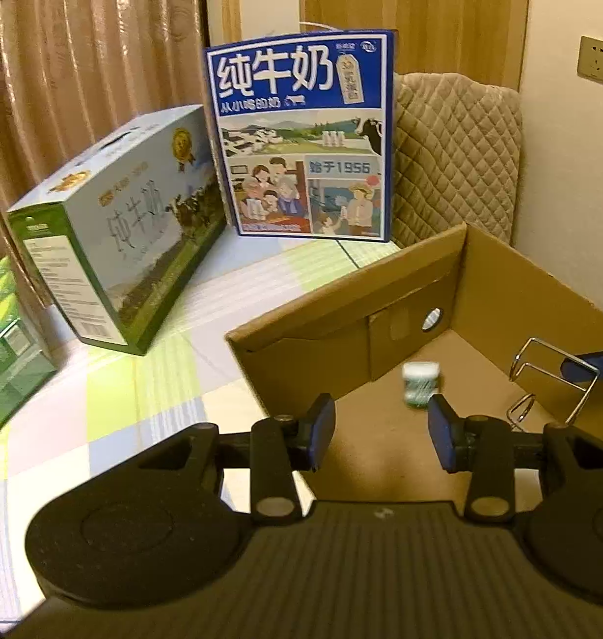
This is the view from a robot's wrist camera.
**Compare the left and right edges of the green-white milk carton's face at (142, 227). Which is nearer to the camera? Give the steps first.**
Normal (right, down, forward): x=0.96, y=0.07, z=-0.28
Result: left

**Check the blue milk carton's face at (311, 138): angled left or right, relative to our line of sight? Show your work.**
Normal (right, down, forward): x=-0.25, y=0.72, z=-0.65
Result: left

